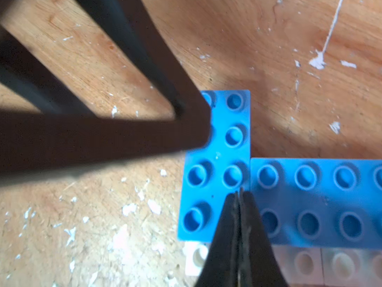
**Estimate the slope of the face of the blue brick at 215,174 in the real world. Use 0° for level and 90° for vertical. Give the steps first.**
Normal (right, down, forward): [-0.24, -0.23, -0.94]
Up: [-0.29, -0.17, -0.94]
Result: 4 degrees

